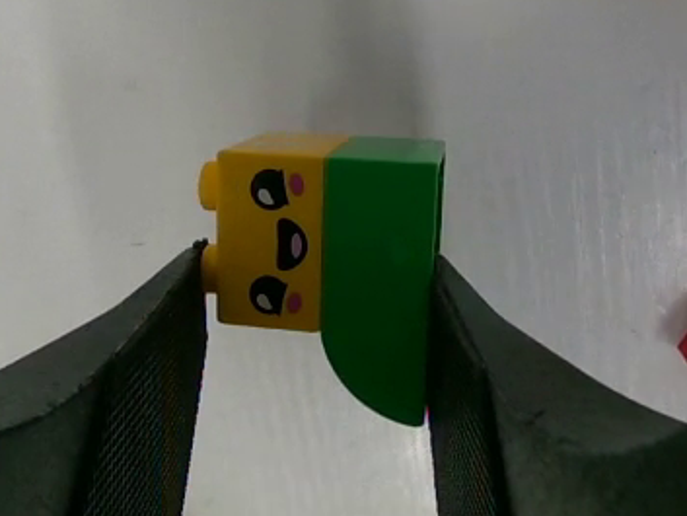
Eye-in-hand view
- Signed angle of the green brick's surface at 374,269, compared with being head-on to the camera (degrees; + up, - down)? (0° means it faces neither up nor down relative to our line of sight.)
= -15
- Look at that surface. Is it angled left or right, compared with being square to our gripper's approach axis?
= left
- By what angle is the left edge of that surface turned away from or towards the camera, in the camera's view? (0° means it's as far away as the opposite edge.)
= 6 degrees away from the camera
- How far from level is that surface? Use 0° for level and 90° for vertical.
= 4 degrees
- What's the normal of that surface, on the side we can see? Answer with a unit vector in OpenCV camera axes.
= x=-0.14, y=0.25, z=-0.96
